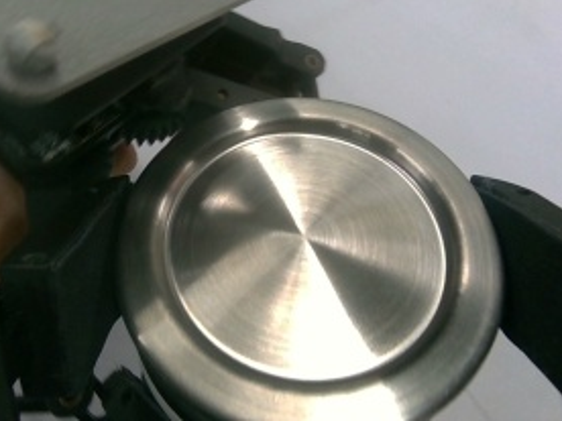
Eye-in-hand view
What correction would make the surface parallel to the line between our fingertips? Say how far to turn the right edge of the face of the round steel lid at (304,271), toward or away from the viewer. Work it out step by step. Normal (right, down, forward): x=0.08, y=-0.42, z=-0.91
Line between the fingertips: x=1.00, y=0.00, z=0.06
Result: turn it toward the viewer by 2°
